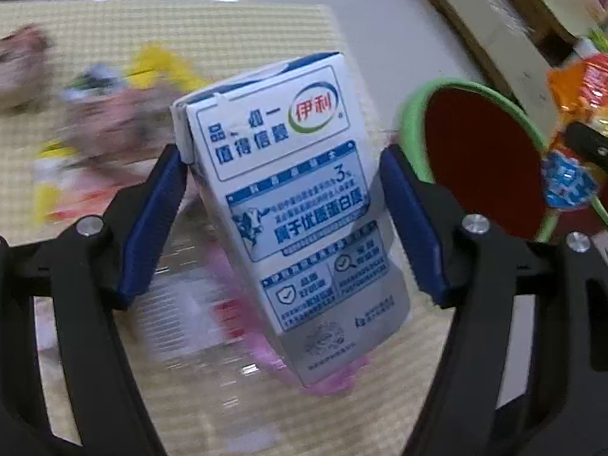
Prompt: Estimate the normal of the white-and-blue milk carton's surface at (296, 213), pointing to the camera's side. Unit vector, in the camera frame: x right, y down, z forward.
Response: [0.44, 0.19, -0.88]

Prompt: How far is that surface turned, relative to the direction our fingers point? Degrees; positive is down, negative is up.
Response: -29

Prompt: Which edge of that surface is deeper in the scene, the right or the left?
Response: the right edge

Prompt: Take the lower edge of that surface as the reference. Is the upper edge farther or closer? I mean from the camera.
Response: closer

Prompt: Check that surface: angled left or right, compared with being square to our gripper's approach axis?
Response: right

